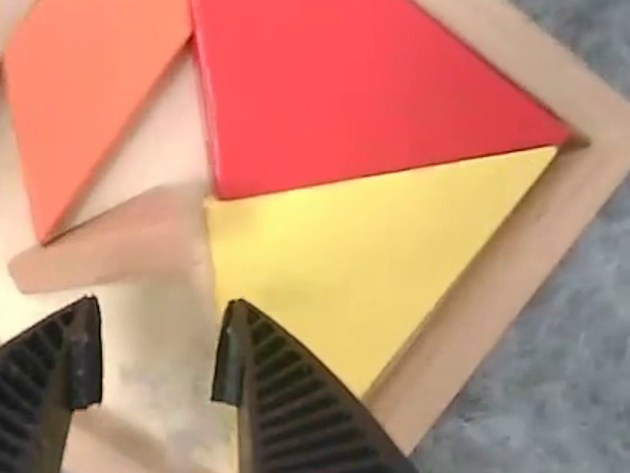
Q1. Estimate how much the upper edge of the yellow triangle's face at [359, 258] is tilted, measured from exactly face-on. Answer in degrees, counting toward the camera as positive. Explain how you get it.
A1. Normal (right, down, forward): [0.27, 0.21, -0.94]
Result: 15

